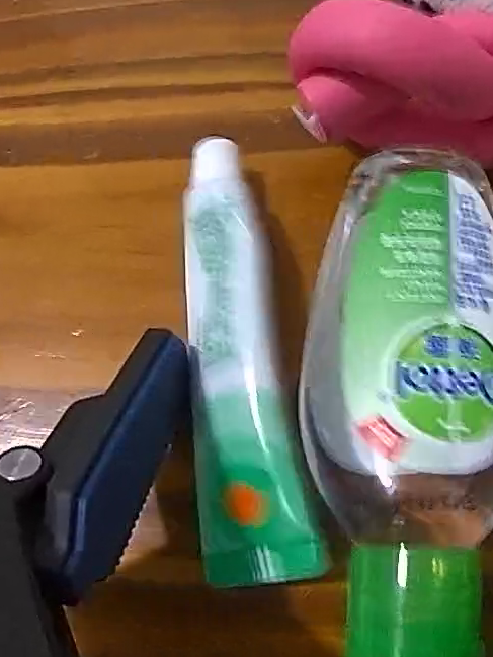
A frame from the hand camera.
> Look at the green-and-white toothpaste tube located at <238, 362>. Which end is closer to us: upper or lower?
Lower
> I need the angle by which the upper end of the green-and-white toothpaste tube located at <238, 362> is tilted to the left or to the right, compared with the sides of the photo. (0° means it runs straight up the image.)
6 deg left
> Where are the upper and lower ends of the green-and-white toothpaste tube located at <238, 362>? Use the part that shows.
<220, 136> and <269, 585>
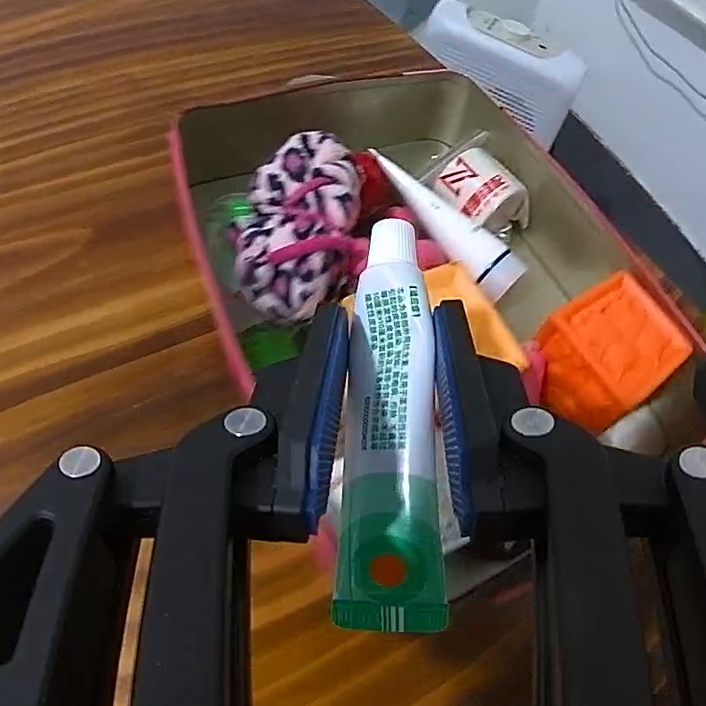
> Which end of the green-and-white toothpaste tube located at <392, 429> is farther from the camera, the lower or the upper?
Upper
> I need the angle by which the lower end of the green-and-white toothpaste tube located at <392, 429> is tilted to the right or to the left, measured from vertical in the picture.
1 deg left
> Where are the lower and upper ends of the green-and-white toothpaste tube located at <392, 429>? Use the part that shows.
<388, 634> and <395, 219>
